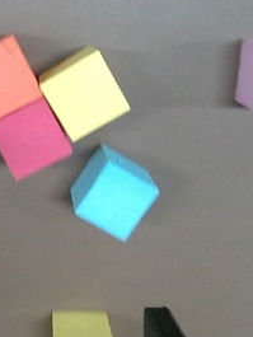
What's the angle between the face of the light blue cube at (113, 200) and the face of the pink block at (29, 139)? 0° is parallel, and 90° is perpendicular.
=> 1 deg
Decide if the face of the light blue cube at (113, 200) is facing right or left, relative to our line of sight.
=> Right
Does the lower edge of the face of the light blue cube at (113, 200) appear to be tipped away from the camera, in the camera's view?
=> Yes
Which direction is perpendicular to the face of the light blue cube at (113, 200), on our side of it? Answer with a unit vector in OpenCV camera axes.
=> x=0.16, y=0.32, z=-0.93
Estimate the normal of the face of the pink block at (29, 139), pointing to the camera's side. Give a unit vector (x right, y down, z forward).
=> x=0.18, y=0.33, z=-0.93
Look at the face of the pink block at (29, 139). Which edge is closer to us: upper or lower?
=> Upper
